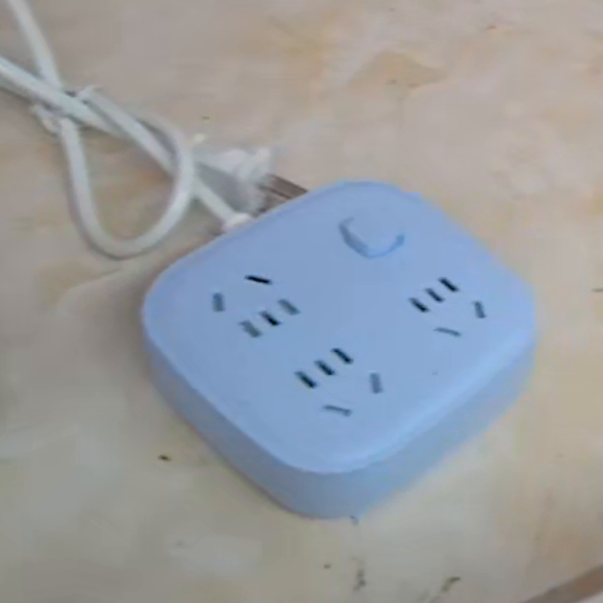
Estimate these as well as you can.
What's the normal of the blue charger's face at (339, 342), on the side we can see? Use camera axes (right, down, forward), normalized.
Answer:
(-0.04, -0.62, -0.78)
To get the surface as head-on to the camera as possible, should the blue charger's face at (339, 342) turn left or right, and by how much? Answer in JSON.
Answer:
{"turn": "right", "degrees": 2}
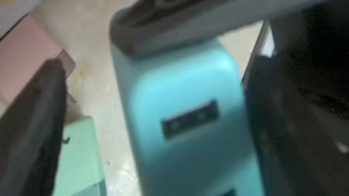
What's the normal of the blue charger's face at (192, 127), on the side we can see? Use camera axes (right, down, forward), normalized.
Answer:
(0.22, 0.46, -0.86)
